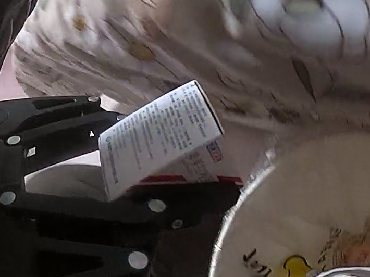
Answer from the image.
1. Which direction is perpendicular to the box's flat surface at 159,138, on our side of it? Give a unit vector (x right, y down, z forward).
x=-0.36, y=-0.61, z=-0.71
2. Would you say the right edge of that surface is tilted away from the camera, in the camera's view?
No
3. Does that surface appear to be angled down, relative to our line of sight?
No
